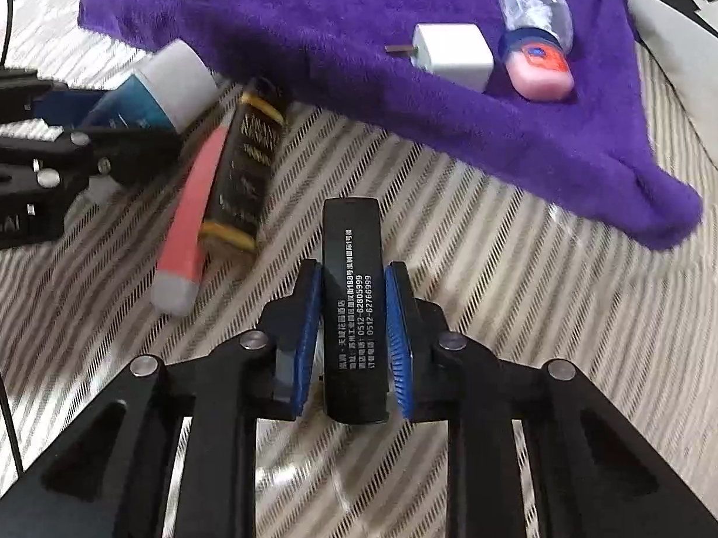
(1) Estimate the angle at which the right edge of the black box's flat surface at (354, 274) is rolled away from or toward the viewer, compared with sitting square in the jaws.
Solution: 0°
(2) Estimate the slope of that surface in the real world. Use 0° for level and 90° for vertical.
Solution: 3°
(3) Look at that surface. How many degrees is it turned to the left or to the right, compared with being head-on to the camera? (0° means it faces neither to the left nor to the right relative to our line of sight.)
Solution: 0°
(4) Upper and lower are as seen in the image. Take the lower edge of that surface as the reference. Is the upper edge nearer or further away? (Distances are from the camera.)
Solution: further away
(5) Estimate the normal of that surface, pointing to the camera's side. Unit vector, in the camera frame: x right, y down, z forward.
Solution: (0.01, -0.27, -0.96)
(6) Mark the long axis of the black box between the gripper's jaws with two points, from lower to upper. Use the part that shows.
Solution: (359, 424) and (352, 198)
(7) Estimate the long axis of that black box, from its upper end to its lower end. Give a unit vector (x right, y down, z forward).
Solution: (0.03, 0.97, -0.24)
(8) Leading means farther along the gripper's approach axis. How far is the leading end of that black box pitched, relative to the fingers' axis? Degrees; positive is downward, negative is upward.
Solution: -47
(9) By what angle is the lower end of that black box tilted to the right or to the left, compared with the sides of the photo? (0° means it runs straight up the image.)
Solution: right by 2°
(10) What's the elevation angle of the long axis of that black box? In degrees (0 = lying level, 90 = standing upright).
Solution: 1°
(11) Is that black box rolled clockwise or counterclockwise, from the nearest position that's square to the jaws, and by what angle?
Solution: CCW by 2°
